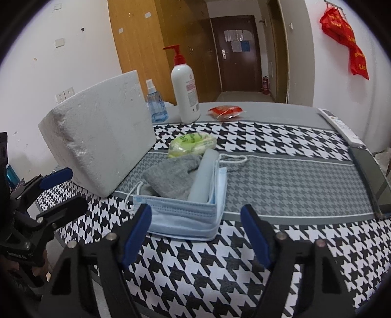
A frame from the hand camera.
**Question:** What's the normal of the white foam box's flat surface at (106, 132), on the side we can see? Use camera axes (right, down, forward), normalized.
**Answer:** [0.92, 0.09, -0.38]

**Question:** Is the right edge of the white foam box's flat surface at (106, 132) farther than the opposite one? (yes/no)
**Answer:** yes

